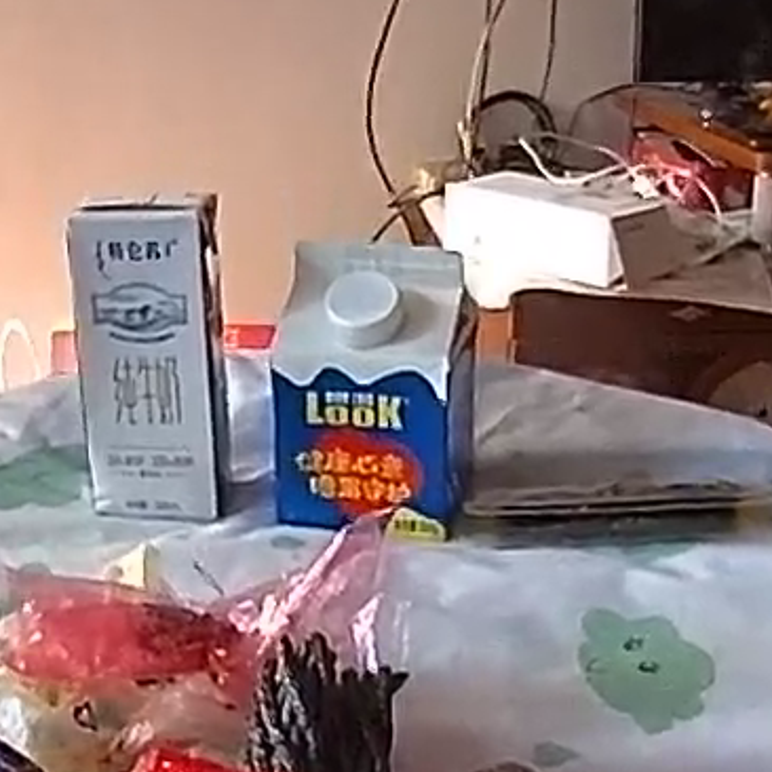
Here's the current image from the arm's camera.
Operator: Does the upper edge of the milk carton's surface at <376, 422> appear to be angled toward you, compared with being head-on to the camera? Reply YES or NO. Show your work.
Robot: Normal (right, down, forward): (-0.19, 0.33, -0.92)
Result: YES
